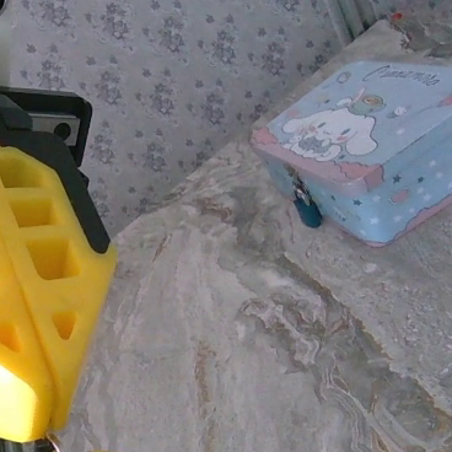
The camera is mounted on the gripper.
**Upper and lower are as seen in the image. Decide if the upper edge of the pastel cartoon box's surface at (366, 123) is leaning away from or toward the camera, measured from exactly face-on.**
Away

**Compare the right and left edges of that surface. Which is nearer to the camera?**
Right

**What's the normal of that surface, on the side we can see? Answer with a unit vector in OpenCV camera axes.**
[-0.48, -0.70, -0.54]

